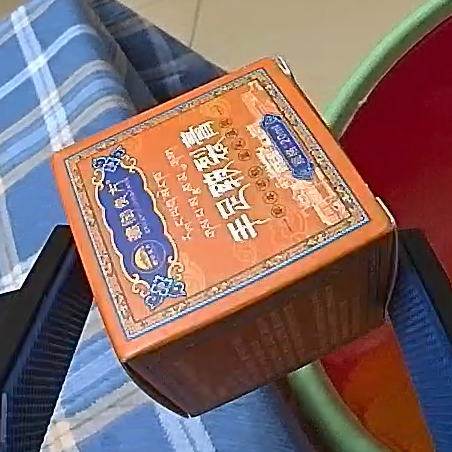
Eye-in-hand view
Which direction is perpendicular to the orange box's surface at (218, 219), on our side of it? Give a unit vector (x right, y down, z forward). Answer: (-0.20, -0.46, -0.86)
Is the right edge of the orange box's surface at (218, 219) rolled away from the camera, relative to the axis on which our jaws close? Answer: no
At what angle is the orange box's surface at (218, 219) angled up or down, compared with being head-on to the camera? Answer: 29 degrees up
